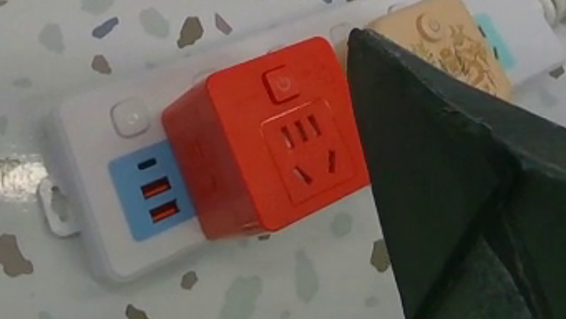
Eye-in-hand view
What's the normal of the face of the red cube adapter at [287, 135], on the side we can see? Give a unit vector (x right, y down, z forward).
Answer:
x=0.42, y=-0.14, z=-0.90
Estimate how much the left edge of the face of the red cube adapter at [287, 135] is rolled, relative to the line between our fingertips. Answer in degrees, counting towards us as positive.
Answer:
16
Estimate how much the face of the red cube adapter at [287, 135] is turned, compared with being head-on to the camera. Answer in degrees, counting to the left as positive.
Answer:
-25
